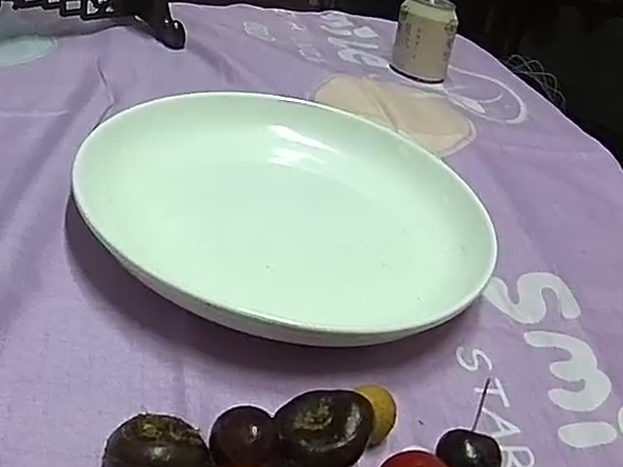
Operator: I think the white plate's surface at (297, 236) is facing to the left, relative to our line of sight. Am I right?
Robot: no
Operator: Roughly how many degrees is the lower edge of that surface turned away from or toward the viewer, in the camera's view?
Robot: 55 deg toward
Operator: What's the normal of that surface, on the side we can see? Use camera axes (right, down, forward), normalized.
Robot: (0.21, -0.80, -0.56)
